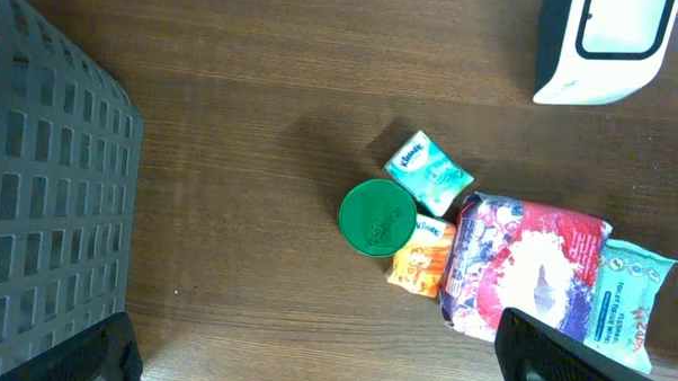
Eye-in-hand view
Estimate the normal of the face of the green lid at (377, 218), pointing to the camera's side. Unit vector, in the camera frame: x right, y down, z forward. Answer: [0.01, -0.03, -1.00]
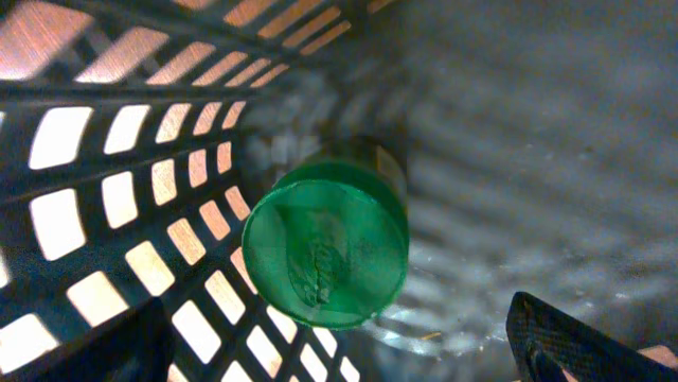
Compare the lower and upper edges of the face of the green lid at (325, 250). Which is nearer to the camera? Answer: Upper
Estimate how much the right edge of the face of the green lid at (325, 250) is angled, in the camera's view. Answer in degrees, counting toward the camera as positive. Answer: 12
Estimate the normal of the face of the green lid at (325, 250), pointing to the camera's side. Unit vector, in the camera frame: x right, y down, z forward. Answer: [-0.15, 0.28, -0.95]
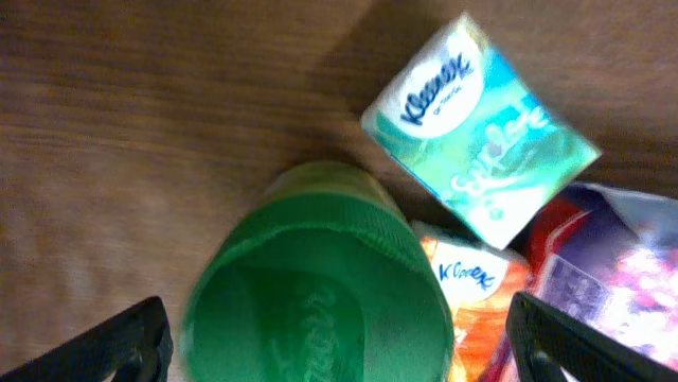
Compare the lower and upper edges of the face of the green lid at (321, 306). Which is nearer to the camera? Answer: Upper
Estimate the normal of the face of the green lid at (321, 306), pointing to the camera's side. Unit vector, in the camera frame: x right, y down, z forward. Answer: [-0.02, 0.27, -0.96]
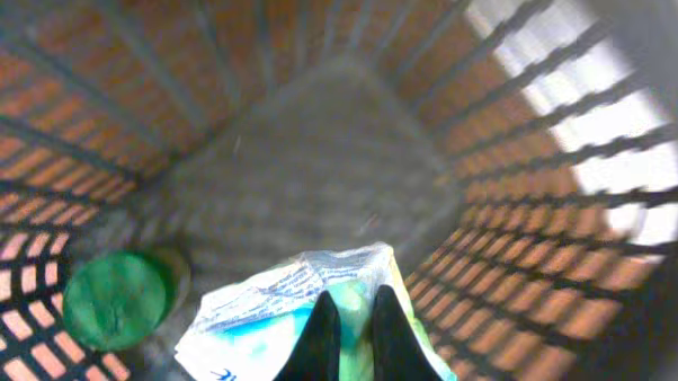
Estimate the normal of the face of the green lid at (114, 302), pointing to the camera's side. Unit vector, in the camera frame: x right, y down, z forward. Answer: [0.16, -0.08, -0.98]
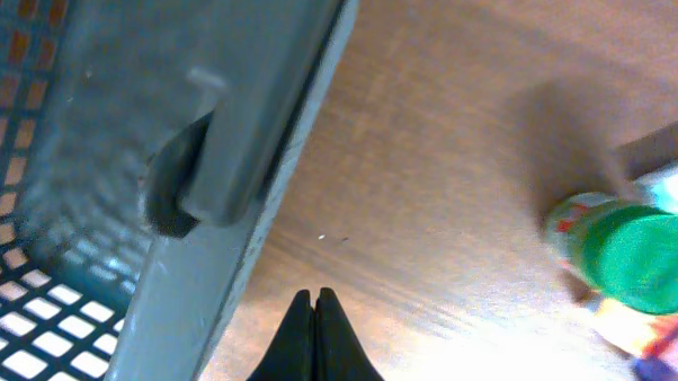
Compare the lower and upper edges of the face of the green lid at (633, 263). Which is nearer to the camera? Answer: Upper
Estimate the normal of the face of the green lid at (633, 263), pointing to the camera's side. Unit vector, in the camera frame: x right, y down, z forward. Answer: [-0.12, 0.18, -0.98]
